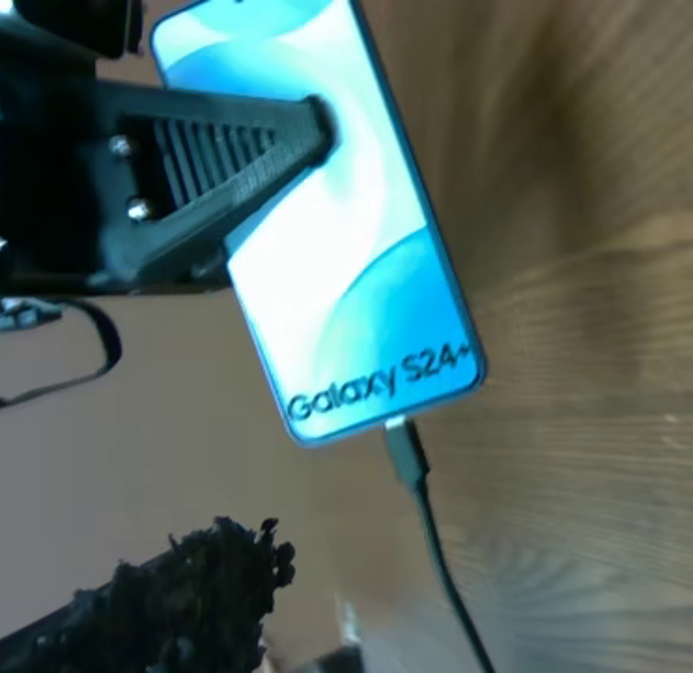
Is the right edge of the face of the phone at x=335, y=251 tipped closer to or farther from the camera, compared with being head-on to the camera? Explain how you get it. Normal (right, down, forward): [-0.46, 0.07, -0.88]
Result: closer
